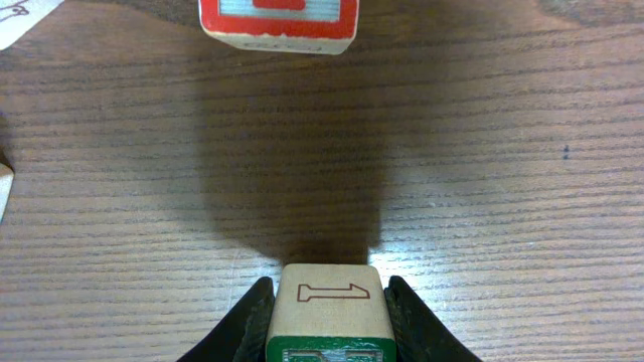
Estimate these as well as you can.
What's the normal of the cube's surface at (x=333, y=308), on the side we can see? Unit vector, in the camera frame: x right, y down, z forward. [0.03, -0.92, -0.38]
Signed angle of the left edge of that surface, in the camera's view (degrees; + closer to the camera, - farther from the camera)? 4
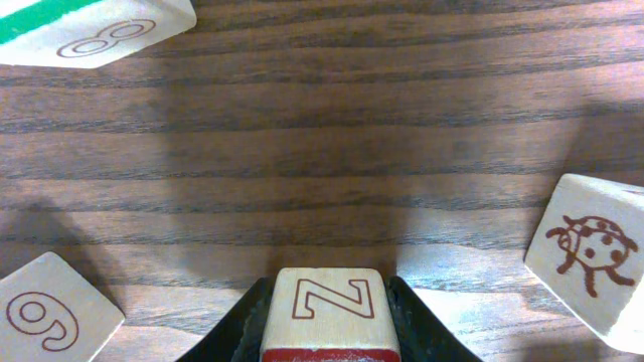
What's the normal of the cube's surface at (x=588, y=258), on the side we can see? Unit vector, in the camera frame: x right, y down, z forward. [-0.98, -0.18, -0.06]
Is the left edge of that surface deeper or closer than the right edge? Deeper.
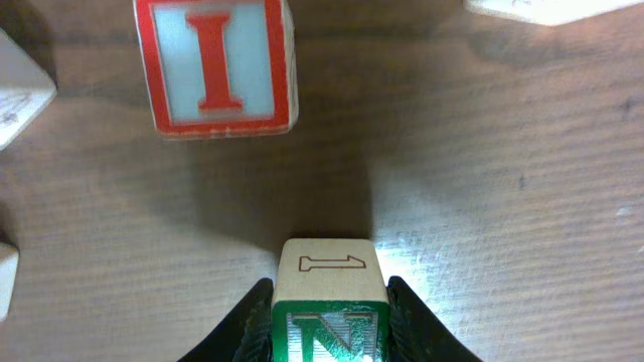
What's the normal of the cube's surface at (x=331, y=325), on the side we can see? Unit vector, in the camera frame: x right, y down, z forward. [-0.02, 0.19, -0.98]
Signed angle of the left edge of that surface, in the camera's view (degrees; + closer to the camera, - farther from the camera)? 0
